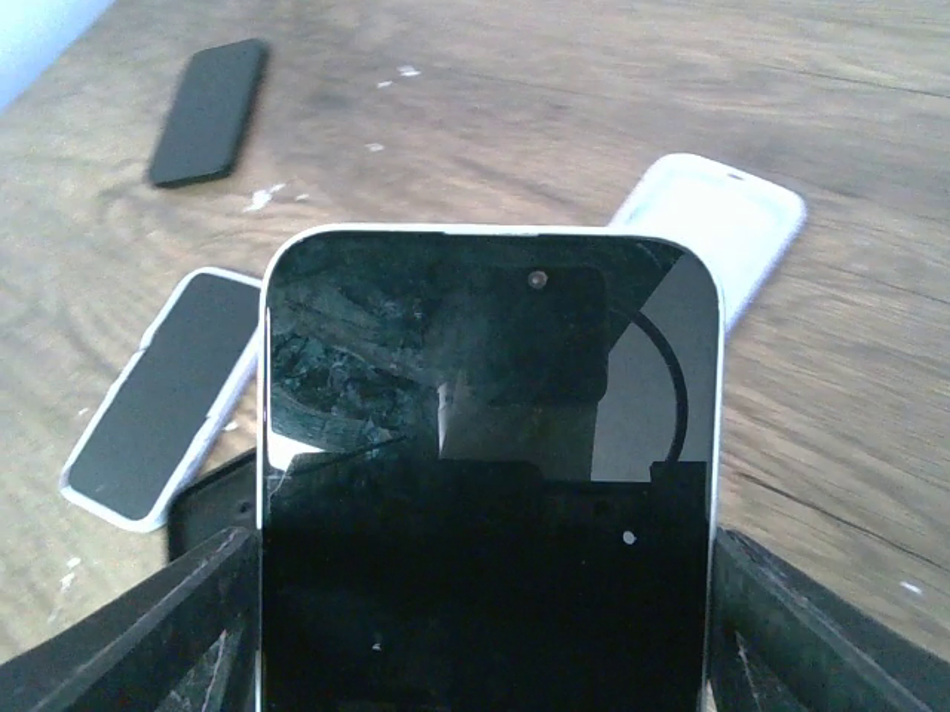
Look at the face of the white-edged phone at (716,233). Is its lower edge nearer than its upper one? Yes
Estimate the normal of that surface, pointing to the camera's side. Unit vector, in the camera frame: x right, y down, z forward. [-0.27, -0.40, -0.87]
